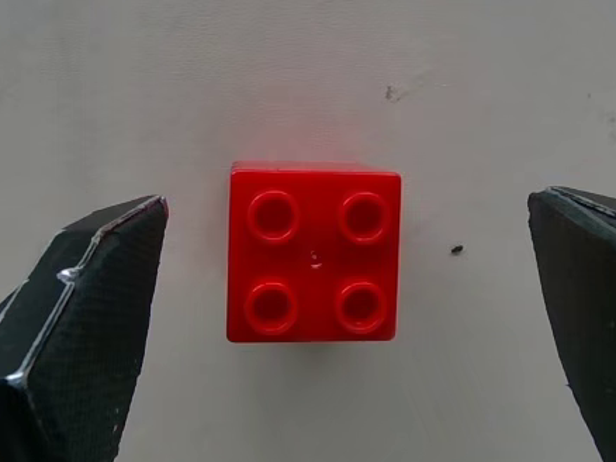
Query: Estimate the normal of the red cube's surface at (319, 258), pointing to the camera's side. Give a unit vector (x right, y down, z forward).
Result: [0.15, 0.05, -0.99]
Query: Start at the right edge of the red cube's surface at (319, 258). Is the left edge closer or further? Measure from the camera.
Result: Closer.
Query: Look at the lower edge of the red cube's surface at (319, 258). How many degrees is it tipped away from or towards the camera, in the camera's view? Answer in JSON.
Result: {"direction": "away", "degrees": 6}
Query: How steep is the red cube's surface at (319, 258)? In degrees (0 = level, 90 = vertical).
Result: 9°.
